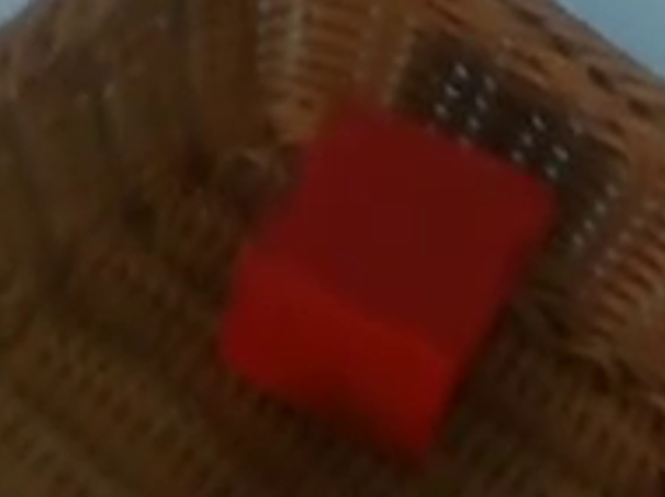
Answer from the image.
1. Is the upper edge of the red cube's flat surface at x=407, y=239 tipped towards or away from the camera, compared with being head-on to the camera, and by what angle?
Away from the camera by 31 degrees
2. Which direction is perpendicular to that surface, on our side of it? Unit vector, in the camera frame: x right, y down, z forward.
[0.12, -0.51, -0.85]
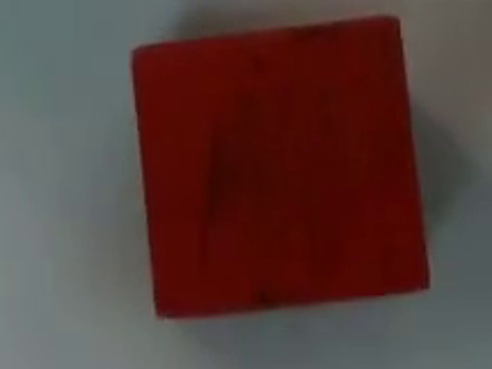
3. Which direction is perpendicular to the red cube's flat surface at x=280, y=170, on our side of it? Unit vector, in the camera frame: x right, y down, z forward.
[-0.02, -0.12, -0.99]
